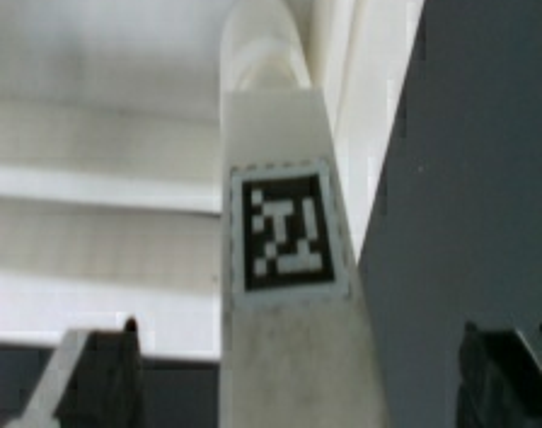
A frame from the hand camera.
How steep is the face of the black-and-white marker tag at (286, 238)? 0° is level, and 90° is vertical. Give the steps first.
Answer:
Normal (right, down, forward): (0.01, -0.70, -0.72)
Up: (0.14, 0.61, -0.78)
Result: 82°
